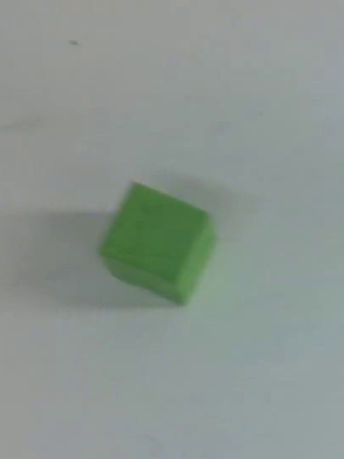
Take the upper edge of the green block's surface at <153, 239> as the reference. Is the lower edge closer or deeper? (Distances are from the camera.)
Closer

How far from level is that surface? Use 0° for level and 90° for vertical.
4 degrees

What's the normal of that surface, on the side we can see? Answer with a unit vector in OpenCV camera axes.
(0.00, -0.40, -0.92)

